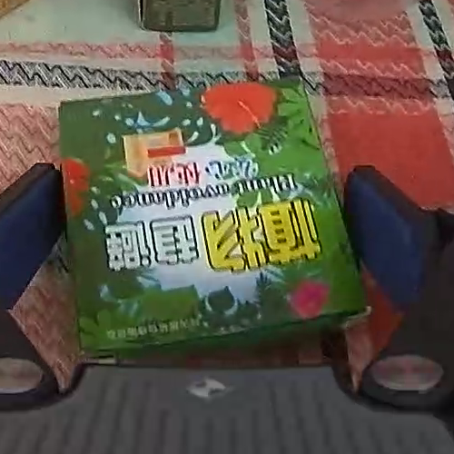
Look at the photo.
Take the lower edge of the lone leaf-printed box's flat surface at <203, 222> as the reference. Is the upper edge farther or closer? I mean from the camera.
Farther.

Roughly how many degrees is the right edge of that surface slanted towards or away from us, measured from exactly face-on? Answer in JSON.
{"direction": "away", "degrees": 3}

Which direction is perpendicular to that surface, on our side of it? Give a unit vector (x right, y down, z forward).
(0.08, -0.31, -0.95)

